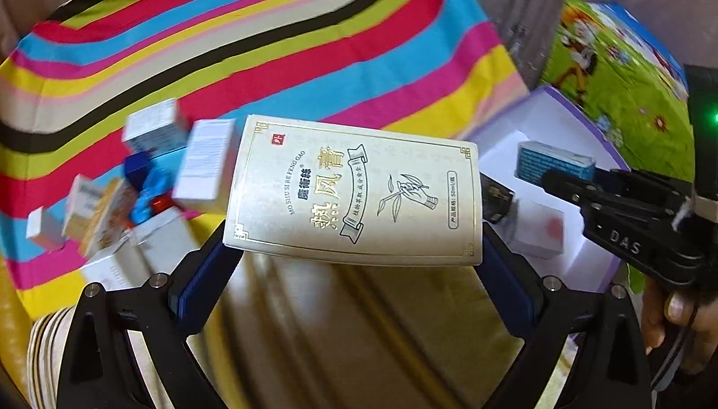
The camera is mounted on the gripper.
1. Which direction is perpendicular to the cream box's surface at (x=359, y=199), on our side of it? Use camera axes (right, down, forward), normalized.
x=0.13, y=-0.20, z=-0.97
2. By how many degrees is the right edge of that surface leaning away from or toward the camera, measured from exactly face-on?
Away by 8°.
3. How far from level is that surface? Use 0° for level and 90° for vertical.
13°.
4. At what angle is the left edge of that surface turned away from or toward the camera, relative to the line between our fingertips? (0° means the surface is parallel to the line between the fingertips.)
Toward by 6°.
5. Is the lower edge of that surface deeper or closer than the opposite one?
Closer.
